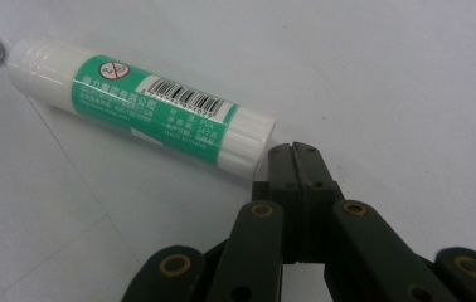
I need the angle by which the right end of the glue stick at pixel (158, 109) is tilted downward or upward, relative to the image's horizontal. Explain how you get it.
Ends: right (265, 148); left (7, 55)
Result: 20 degrees downward
